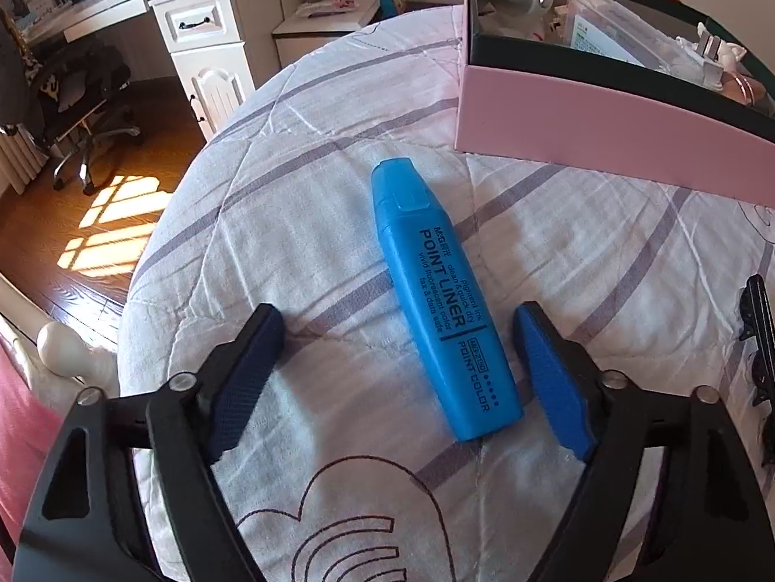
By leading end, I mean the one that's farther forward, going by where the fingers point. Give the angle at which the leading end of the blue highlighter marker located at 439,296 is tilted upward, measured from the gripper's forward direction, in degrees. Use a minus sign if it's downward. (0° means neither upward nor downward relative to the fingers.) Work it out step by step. Ends: upper 387,159; lower 490,432
Axis, lower to upper (right, down, forward): [-0.27, -0.89, 0.38]
Fingers: [0.01, -0.47, 0.88]
Result: 39
